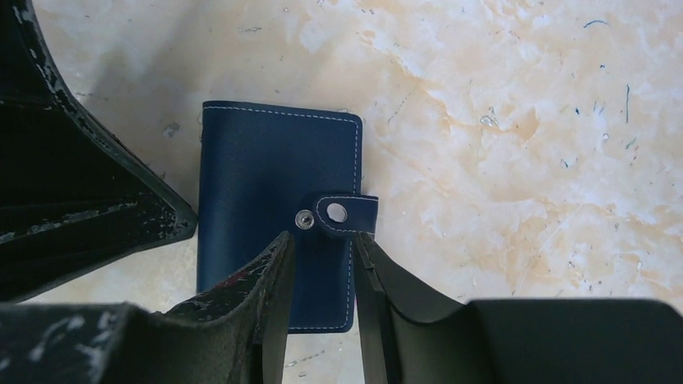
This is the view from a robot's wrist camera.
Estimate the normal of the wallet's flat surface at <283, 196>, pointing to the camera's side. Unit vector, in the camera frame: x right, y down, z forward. x=0.17, y=-0.02, z=-0.99
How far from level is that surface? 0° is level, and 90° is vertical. 3 degrees
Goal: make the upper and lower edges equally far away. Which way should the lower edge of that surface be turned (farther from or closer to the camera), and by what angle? turn it farther from the camera by 1 degree
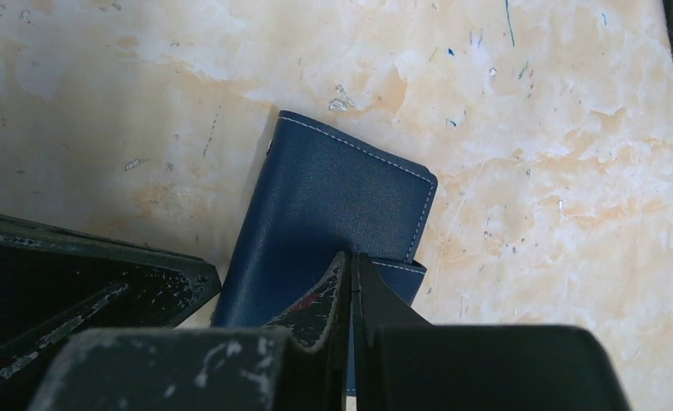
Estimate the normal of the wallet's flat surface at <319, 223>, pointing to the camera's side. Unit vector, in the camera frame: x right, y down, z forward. x=0.25, y=0.12, z=-0.96
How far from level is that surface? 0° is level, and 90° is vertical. 2 degrees
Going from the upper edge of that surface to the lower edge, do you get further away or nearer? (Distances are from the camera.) further away
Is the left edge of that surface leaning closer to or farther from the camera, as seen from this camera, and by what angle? closer to the camera by 12 degrees
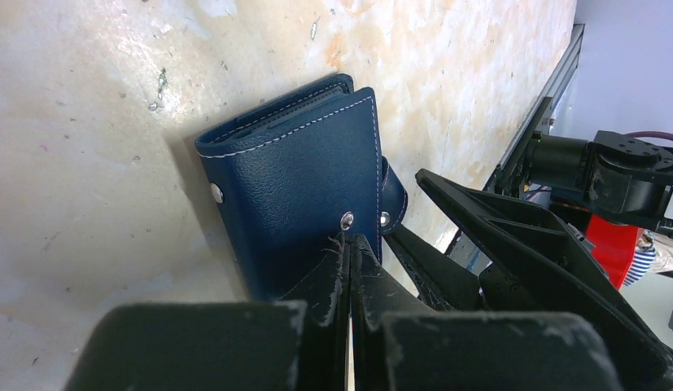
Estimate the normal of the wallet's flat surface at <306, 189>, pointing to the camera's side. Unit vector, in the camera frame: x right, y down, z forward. x=0.69, y=0.31, z=-0.65
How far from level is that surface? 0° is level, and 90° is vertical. 6 degrees
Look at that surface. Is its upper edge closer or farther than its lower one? closer
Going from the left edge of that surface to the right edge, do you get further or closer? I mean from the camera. further
